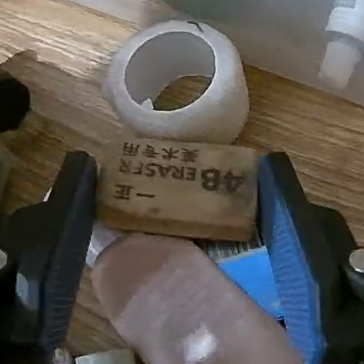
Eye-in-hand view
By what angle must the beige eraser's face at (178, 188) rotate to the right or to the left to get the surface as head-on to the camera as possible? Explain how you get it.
Normal (right, down, forward): [0.04, -0.36, -0.93]
Result: Turn it 2 degrees to the left.
